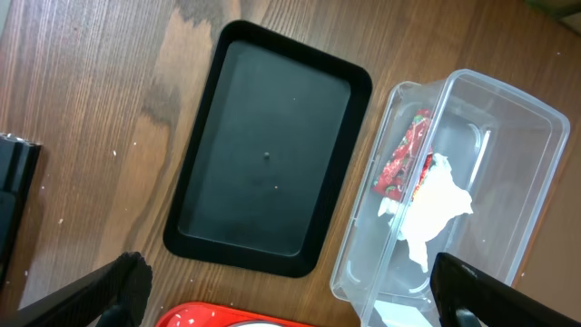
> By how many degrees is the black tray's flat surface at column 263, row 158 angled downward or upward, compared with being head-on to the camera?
Downward by 7 deg.
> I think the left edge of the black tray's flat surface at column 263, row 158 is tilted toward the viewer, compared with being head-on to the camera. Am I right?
Yes.
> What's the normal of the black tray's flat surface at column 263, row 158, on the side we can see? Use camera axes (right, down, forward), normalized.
[0.23, 0.13, -0.97]
